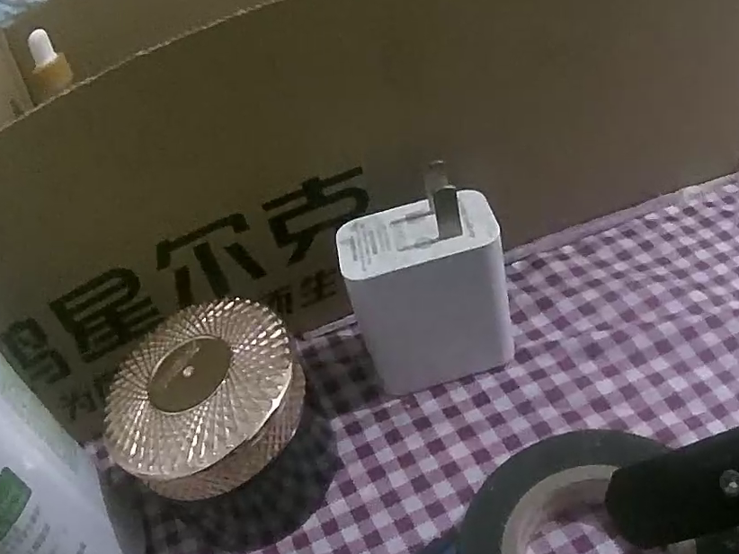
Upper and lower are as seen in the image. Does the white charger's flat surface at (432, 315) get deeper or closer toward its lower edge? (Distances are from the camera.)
deeper
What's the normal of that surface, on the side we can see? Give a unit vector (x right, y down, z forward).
(0.12, 0.61, -0.78)
